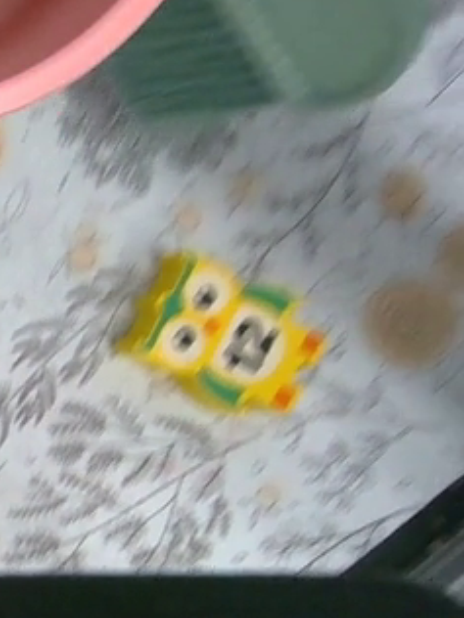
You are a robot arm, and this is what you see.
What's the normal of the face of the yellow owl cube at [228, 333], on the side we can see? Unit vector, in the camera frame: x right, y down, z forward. [0.52, -0.05, -0.85]
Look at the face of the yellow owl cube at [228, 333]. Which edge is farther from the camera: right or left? the right edge
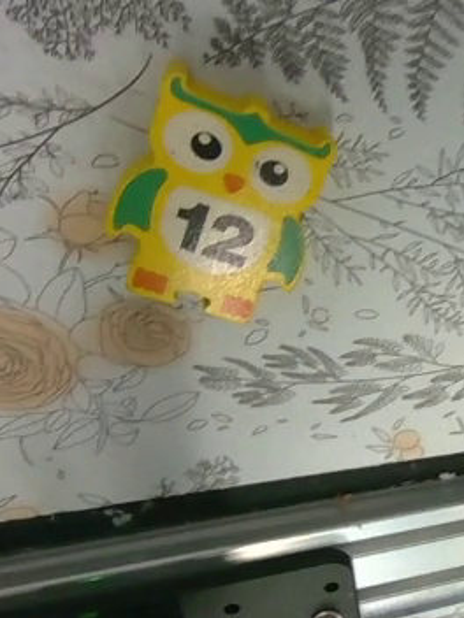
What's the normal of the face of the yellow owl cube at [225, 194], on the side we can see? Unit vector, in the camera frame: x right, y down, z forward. [-0.03, 0.39, -0.92]
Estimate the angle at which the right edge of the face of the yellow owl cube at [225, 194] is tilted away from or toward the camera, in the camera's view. toward the camera by 2°
